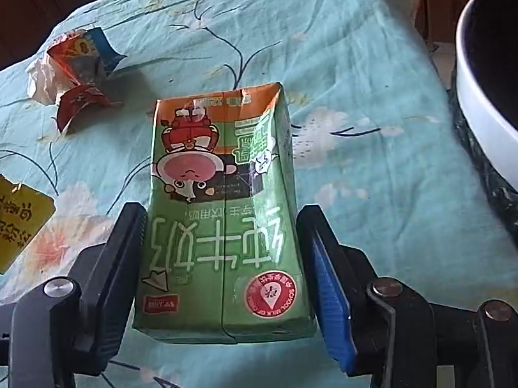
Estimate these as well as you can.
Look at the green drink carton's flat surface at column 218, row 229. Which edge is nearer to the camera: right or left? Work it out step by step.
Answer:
Normal (right, down, forward): (-0.15, -0.48, -0.87)
Result: Right
